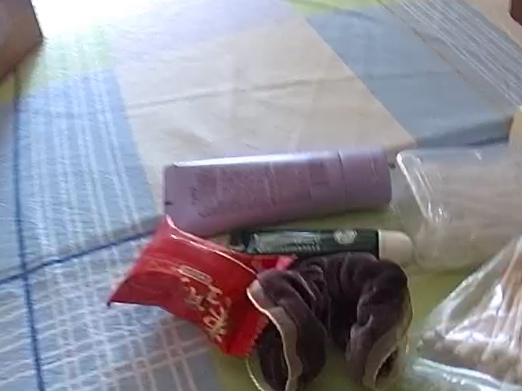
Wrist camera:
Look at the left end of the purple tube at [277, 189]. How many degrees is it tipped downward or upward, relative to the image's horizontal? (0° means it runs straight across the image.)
Down by 8 degrees
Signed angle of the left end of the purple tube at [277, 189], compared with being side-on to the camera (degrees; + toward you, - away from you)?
-7
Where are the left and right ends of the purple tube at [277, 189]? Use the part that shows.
[164, 206] and [390, 175]
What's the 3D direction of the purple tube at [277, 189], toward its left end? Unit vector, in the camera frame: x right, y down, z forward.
[-0.98, 0.15, 0.14]
